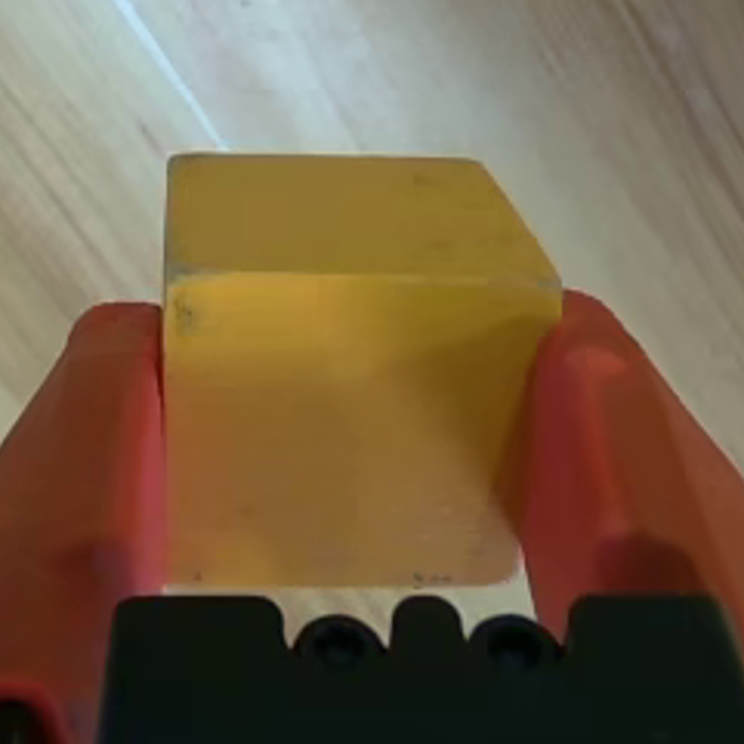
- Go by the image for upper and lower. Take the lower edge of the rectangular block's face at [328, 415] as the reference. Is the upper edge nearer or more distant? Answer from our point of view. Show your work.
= Normal (right, down, forward): [0.10, 0.54, -0.83]
Result: Nearer.
